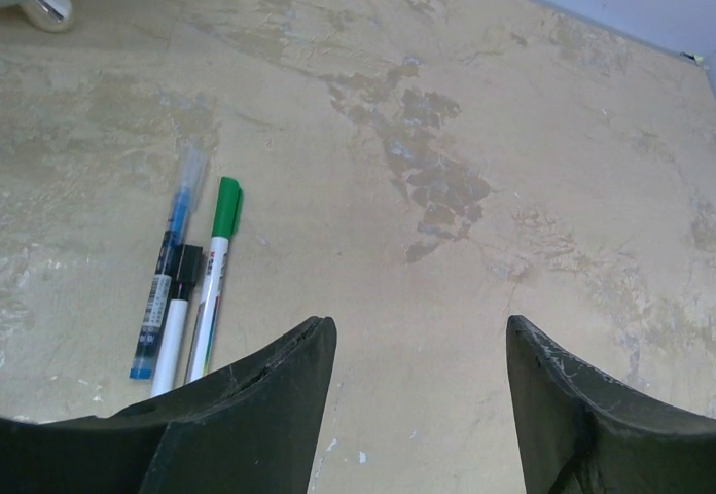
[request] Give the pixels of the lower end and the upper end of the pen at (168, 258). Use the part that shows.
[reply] (137, 378) and (197, 145)
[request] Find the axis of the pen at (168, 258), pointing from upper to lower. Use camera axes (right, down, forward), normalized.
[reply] x=-0.08, y=0.92, z=-0.38
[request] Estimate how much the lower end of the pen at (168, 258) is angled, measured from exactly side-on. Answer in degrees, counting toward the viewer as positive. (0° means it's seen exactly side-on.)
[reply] 19
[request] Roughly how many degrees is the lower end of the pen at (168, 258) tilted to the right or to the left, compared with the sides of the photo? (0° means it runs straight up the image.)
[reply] left by 14 degrees
